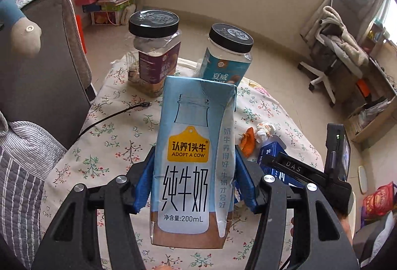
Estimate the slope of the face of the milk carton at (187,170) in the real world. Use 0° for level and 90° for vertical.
21 degrees
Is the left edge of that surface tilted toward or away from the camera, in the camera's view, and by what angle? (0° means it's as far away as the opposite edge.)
7 degrees toward the camera
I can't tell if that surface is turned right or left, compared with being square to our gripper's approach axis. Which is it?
Right
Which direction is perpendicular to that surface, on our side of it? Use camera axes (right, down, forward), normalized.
x=0.19, y=-0.10, z=-0.98
